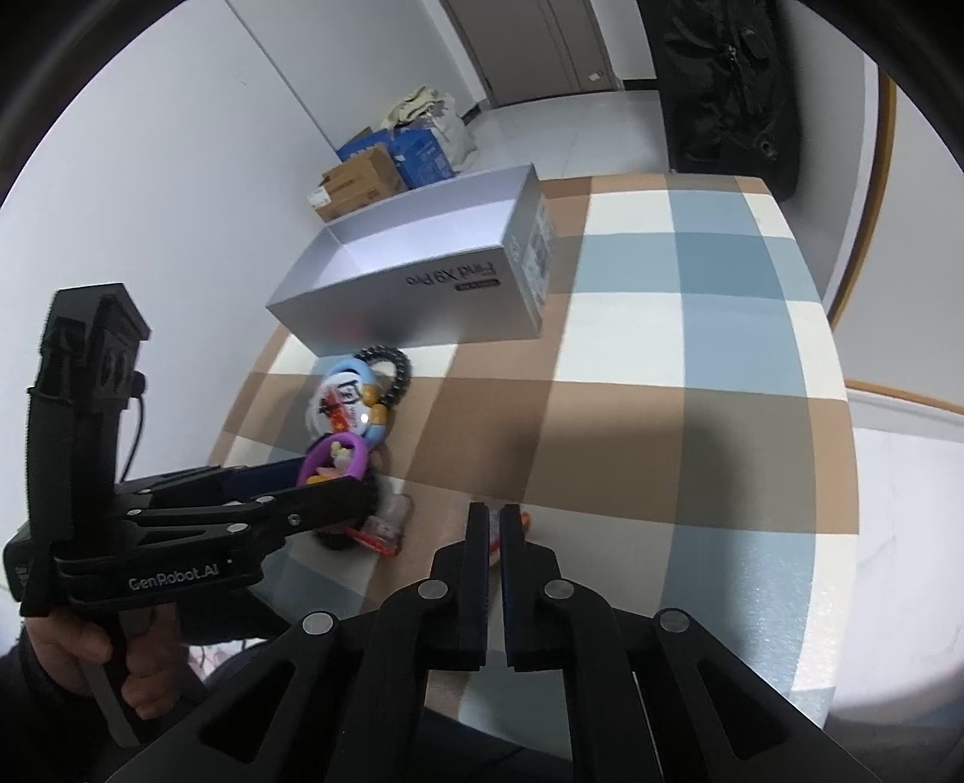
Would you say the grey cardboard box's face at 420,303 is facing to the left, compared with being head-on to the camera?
Yep.
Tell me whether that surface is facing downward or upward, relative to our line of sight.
Down.
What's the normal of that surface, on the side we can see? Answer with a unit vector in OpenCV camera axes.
[-0.24, 0.84, -0.49]
